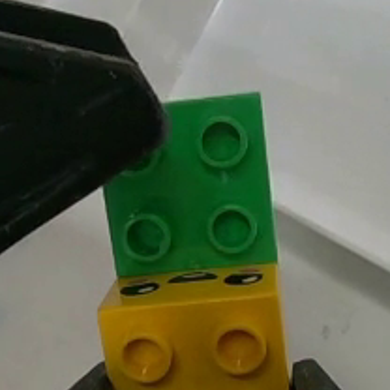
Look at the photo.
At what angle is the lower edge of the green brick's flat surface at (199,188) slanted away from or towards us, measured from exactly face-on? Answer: Away by 5°
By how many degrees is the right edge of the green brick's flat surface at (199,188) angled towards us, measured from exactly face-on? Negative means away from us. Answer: 3
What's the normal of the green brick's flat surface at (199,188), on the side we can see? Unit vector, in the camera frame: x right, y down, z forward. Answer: x=-0.05, y=0.10, z=-0.99
